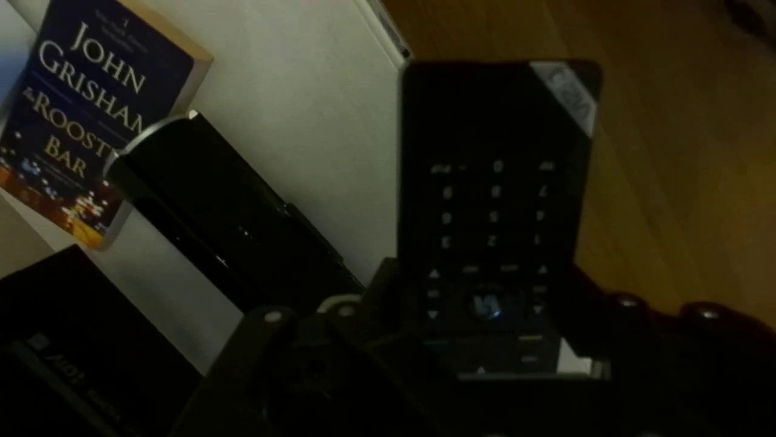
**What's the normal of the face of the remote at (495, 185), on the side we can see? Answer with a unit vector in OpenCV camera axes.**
x=-0.01, y=0.33, z=-0.94

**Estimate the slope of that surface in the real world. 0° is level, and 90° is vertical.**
9 degrees

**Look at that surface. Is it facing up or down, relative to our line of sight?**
Down

